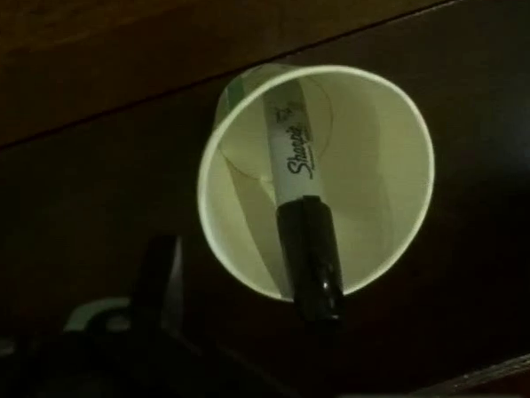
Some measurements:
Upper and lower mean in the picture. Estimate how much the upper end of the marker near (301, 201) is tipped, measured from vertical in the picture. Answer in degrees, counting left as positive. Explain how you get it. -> Ends: upper (283, 82); lower (319, 323)
Result: 9
